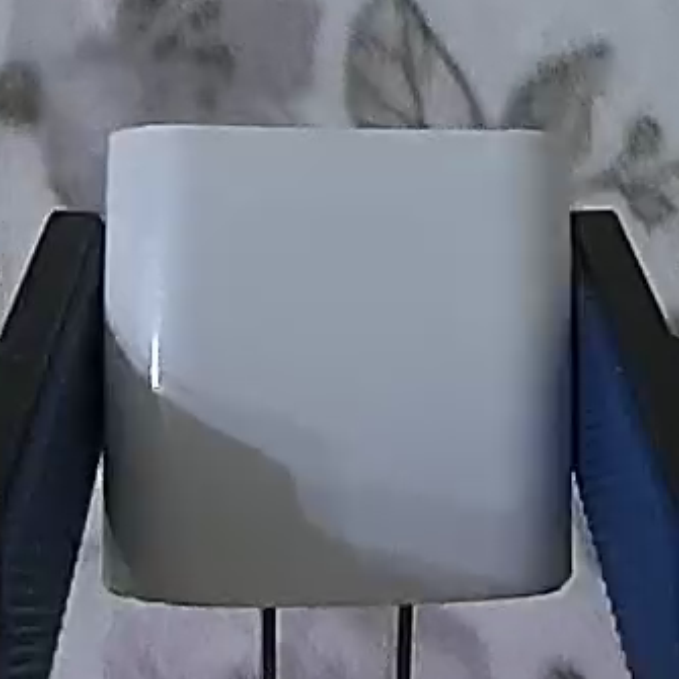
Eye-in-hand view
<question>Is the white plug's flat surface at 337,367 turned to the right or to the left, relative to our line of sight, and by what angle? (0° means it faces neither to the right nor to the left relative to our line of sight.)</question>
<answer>right by 2 deg</answer>
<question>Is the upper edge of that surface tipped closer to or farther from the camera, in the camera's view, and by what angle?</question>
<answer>0 deg</answer>
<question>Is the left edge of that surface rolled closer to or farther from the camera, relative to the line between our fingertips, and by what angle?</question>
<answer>0 deg</answer>
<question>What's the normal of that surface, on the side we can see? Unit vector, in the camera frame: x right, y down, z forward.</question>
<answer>x=0.03, y=-0.02, z=-1.00</answer>
